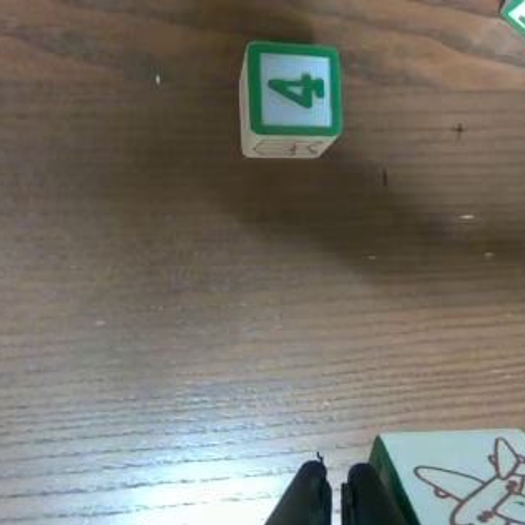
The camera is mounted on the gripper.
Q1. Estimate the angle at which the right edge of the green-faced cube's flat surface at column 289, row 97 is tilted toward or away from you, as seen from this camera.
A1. Away from me by 10 degrees

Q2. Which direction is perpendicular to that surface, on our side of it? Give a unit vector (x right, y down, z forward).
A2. (0.11, -0.02, -0.99)

